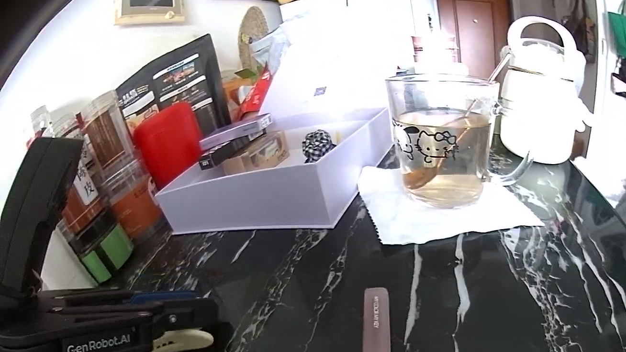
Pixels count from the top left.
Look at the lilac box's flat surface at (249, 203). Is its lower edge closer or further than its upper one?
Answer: further
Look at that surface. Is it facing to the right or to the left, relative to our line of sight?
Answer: left
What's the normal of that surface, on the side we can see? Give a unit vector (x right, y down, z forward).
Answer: x=-0.42, y=0.41, z=-0.81
